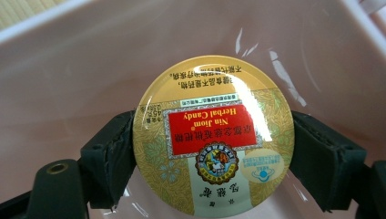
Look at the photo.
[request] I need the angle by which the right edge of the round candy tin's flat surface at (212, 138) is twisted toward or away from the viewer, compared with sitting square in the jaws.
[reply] away from the viewer by 1°
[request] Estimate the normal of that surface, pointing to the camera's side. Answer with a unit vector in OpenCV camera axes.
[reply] [0.02, -0.01, -1.00]
